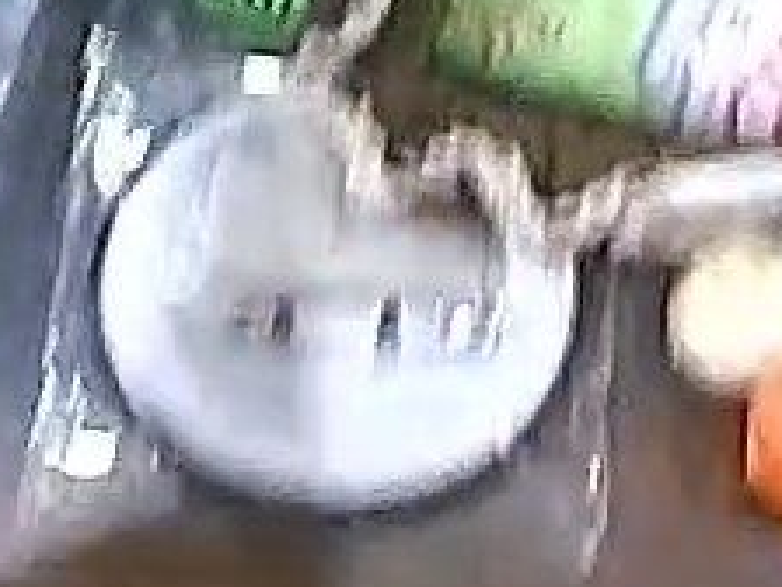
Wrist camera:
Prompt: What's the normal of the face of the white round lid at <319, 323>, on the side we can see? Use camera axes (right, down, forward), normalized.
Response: (-0.03, -0.15, -0.99)

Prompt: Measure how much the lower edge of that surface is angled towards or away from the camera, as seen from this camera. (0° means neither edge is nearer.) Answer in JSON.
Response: {"direction": "towards", "degrees": 8}

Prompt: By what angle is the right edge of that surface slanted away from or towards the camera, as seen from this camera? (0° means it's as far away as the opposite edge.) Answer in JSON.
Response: {"direction": "towards", "degrees": 3}

